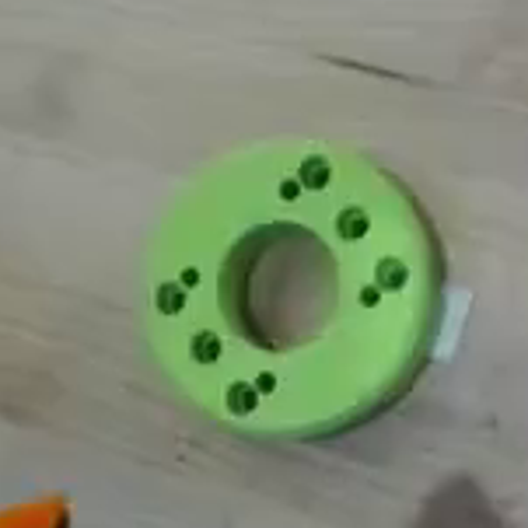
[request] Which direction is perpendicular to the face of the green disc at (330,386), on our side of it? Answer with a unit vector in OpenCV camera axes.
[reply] x=-0.35, y=-0.17, z=-0.92
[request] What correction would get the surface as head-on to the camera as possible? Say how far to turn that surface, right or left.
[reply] Turn it 17° right
